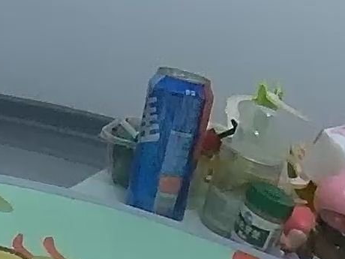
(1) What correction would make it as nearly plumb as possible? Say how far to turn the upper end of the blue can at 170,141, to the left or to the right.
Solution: turn it left by 2 degrees
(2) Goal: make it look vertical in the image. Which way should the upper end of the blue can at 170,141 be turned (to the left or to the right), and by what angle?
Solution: turn it left by 13 degrees
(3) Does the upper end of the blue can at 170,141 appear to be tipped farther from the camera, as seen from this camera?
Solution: nope
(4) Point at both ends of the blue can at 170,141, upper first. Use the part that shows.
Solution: 185,71 and 152,212
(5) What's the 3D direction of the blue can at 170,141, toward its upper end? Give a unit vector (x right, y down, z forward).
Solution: x=0.24, y=-0.94, z=-0.25
